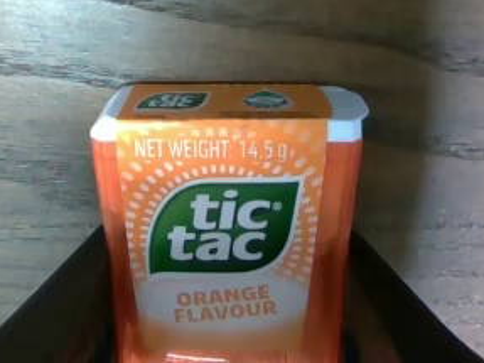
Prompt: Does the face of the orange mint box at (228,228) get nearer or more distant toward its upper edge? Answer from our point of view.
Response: Nearer

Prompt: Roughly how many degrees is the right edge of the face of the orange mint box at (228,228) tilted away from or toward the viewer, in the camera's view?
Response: 2 degrees away

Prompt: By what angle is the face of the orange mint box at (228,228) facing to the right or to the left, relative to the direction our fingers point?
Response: 5 degrees right

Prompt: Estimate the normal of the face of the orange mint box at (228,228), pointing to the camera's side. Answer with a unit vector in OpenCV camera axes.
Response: x=0.06, y=0.41, z=-0.91

